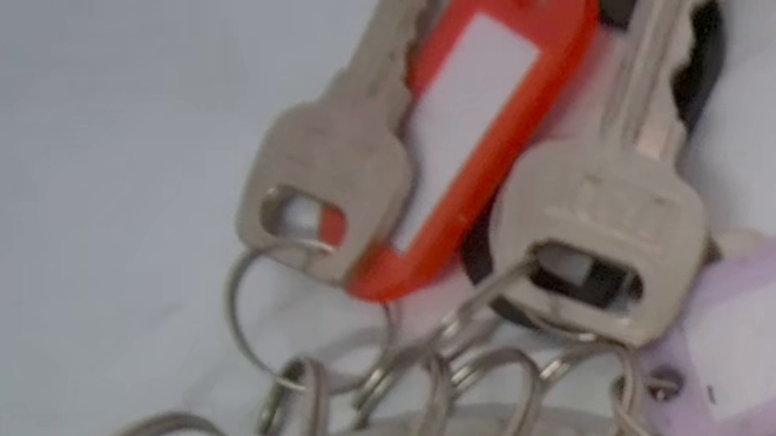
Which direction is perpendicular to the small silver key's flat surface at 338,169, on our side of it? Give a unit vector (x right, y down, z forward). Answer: x=-0.52, y=-0.47, z=-0.72
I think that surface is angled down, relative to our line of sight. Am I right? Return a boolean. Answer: False
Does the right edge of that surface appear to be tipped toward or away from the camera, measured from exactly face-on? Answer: Toward the camera
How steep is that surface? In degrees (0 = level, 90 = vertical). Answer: 3 deg
